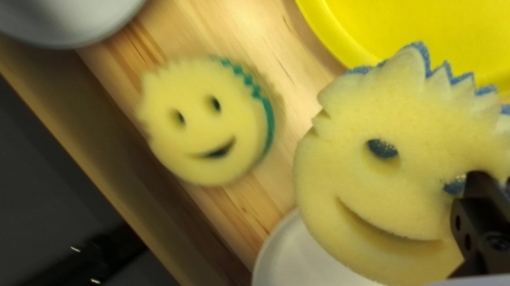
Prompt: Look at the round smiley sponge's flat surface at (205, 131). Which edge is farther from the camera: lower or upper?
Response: lower

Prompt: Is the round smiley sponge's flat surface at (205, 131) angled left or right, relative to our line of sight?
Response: left

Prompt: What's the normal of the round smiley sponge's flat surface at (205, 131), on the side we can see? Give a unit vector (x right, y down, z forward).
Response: x=-0.35, y=0.23, z=-0.91

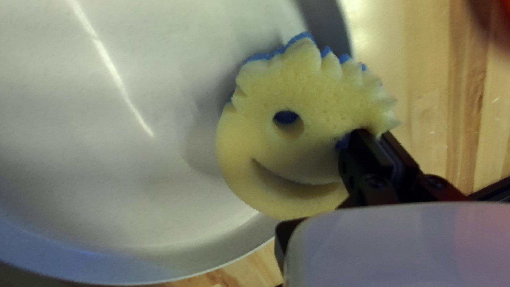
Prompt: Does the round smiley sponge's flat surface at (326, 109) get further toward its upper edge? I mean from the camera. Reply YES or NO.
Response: NO

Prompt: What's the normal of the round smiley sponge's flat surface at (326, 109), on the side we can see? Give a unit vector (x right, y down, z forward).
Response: x=-0.18, y=0.49, z=-0.85

